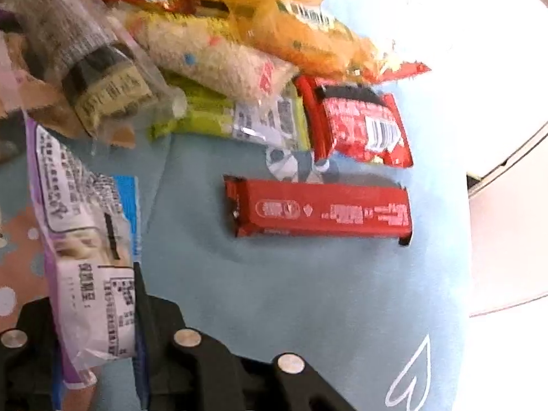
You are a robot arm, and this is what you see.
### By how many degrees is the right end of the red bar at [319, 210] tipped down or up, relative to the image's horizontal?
down by 3 degrees

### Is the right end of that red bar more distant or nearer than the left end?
more distant

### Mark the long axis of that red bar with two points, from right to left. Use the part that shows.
[413, 214] and [222, 204]

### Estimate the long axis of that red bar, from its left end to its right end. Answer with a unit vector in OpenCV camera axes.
(0.97, 0.06, 0.23)

